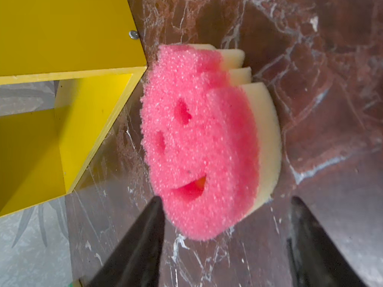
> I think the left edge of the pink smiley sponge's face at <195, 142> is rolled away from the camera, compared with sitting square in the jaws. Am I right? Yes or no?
Yes.
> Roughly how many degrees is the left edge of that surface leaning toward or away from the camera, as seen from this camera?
55° away.
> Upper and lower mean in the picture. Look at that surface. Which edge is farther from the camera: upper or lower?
Lower.
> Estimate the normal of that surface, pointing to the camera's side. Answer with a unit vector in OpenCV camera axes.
x=-0.81, y=0.24, z=-0.54
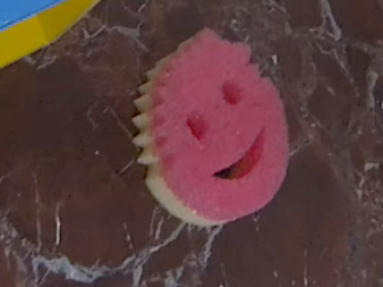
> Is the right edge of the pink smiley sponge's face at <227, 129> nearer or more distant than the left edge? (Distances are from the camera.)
More distant.
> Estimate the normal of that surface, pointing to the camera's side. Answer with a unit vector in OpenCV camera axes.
x=0.48, y=-0.19, z=-0.86
